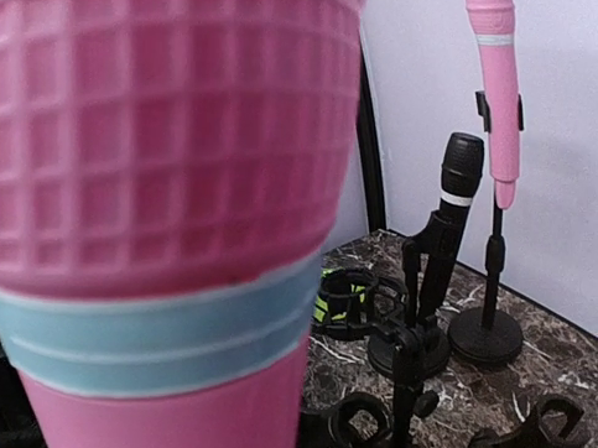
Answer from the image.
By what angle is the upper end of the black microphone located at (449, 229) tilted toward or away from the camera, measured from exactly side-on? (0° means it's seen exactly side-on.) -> 24° toward the camera
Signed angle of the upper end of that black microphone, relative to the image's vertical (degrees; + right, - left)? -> 14
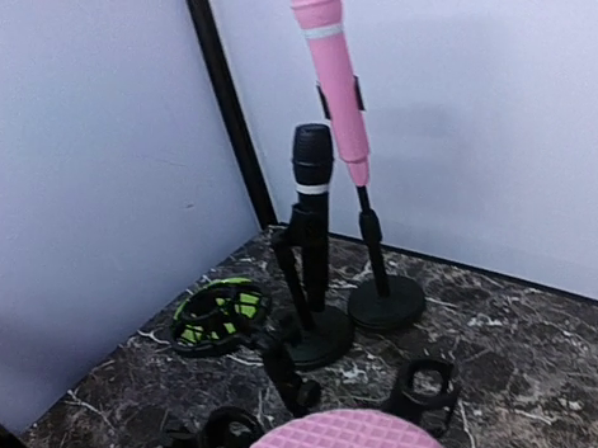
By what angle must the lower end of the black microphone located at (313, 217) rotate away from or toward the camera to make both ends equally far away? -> turn it 27° toward the camera
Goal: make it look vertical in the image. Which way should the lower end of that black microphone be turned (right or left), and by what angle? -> turn it 2° left
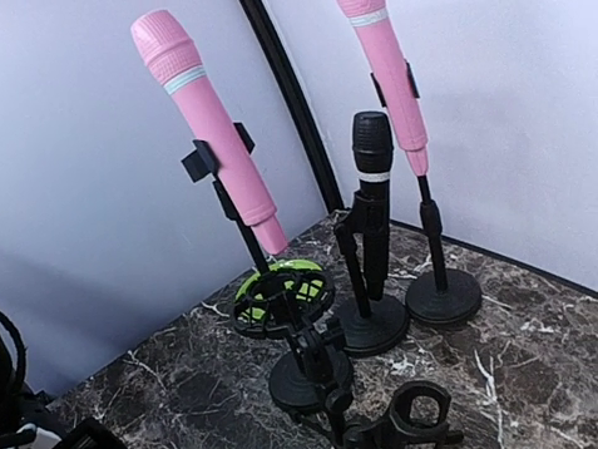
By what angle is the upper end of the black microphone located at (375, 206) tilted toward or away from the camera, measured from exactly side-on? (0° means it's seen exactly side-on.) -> 27° toward the camera
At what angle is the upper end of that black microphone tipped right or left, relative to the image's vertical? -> 2° left
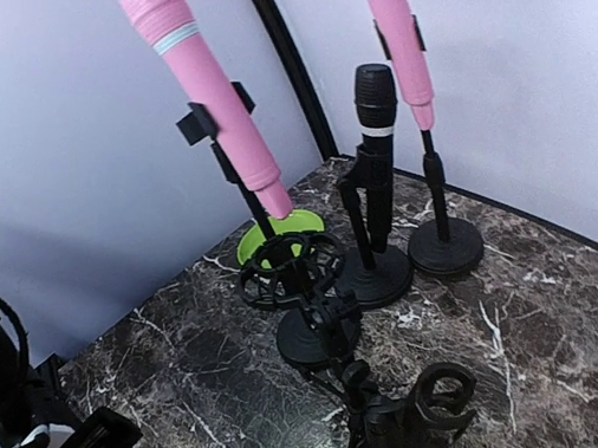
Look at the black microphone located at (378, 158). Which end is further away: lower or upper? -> the lower end
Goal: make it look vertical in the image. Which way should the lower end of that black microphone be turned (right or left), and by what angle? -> turn it 2° left
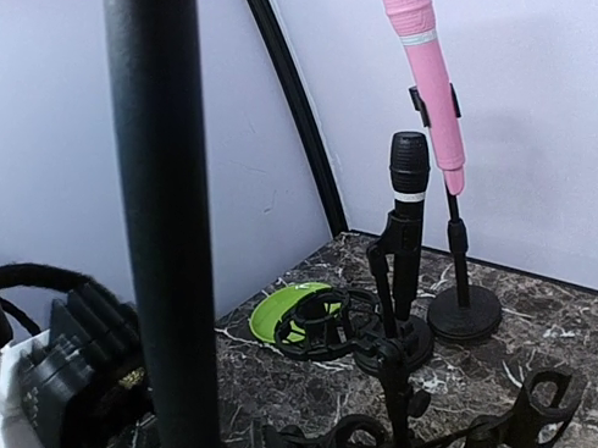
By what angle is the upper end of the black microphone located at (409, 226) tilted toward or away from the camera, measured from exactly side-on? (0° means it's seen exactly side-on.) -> 26° toward the camera
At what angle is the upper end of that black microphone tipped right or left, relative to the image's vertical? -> 3° right
